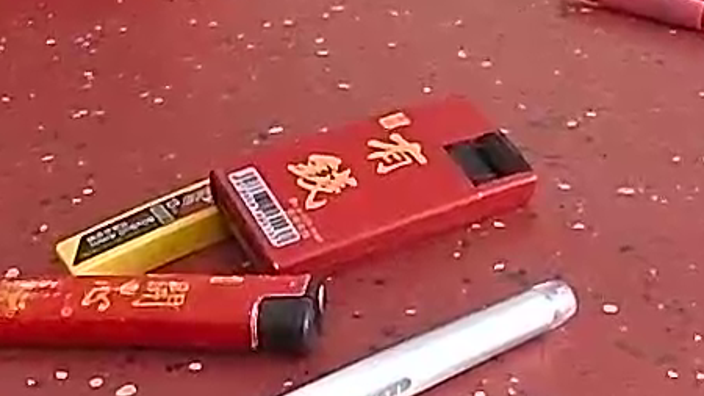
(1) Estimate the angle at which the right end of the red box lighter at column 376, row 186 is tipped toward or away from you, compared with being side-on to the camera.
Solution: 24 deg away from me
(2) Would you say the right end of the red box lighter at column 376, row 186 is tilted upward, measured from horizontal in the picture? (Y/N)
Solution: Y
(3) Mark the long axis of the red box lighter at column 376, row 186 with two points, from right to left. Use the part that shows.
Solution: column 530, row 145 and column 225, row 233
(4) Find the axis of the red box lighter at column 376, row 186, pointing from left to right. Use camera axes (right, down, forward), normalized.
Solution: x=0.89, y=-0.27, z=0.37
